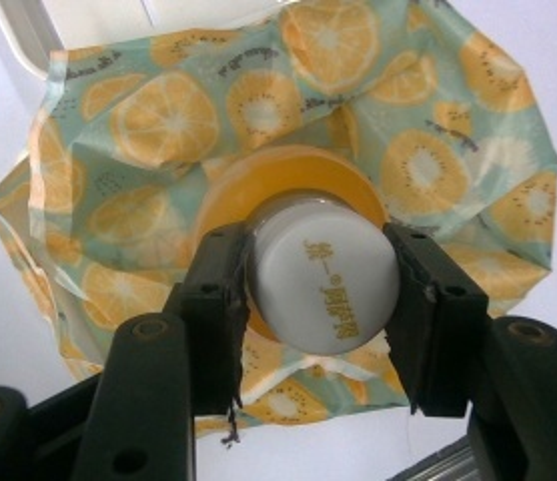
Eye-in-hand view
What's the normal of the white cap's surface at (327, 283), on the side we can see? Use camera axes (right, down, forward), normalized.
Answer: [0.09, 0.06, -0.99]
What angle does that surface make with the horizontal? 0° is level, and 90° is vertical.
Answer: 8°.
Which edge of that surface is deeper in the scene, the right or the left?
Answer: The right edge.
